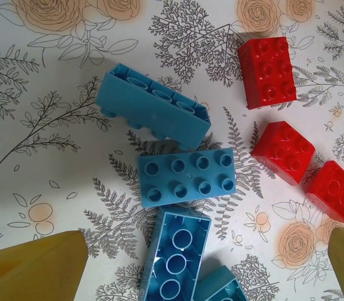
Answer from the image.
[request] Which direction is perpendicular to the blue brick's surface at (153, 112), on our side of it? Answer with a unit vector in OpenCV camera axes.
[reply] [-0.01, 0.42, -0.91]
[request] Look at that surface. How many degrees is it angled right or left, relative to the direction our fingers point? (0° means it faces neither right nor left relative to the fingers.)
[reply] Right by 6°.
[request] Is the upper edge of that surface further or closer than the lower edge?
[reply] Closer.
